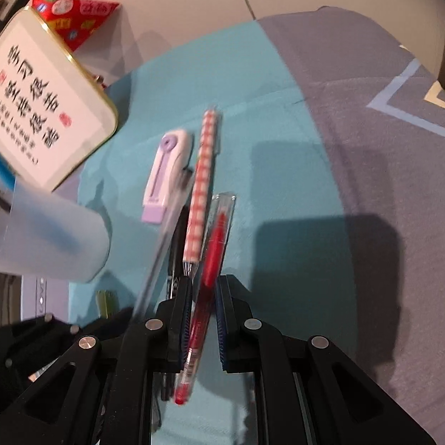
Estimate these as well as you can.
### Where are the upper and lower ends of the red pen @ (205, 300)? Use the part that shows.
(225, 192) and (182, 405)

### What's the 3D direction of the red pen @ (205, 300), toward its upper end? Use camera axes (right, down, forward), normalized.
[0.18, -0.96, 0.21]

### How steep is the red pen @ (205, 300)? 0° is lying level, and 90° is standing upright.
1 degree

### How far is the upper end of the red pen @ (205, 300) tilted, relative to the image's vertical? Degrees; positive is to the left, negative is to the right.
-12

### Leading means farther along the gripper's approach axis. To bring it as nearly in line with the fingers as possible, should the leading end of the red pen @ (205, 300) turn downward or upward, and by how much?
Turn it 65 degrees downward

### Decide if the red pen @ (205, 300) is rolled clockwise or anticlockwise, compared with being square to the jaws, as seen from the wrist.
Clockwise

